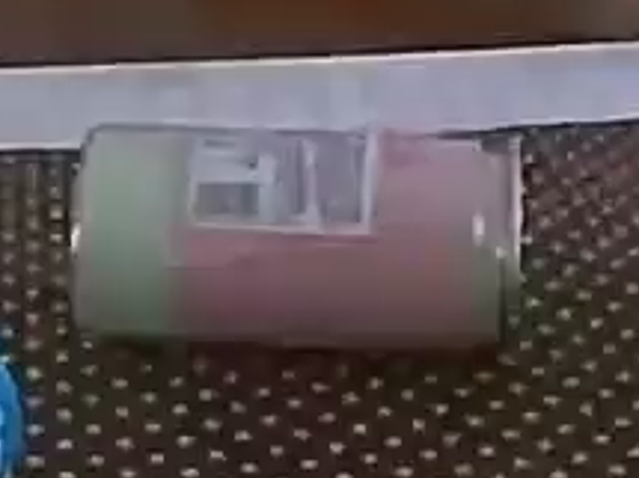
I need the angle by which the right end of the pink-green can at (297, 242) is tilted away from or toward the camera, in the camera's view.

2 deg toward

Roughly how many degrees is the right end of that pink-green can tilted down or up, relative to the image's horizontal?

1 deg down

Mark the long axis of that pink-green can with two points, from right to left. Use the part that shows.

(522, 243) and (72, 237)

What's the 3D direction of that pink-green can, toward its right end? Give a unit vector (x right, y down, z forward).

(1.00, 0.02, -0.02)

